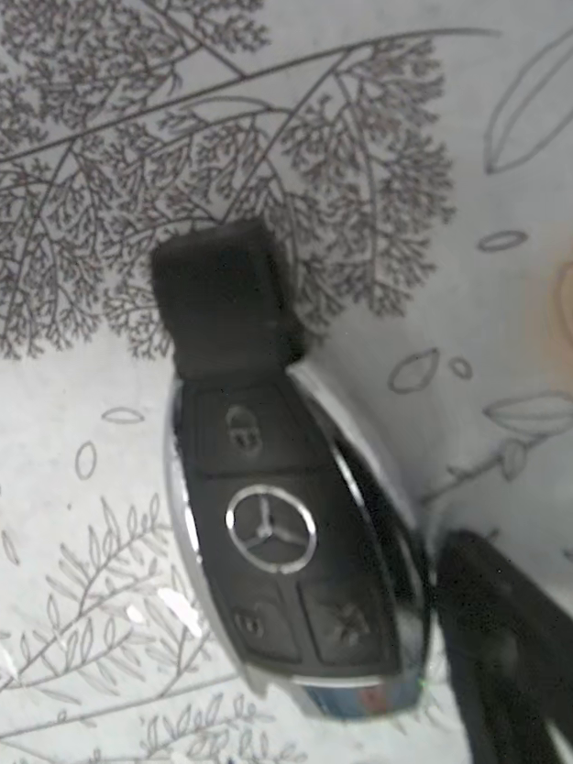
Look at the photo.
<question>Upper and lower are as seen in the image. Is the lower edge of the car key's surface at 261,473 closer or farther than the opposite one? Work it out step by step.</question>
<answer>Normal (right, down, forward): [-0.13, 0.34, -0.93]
Result: farther</answer>
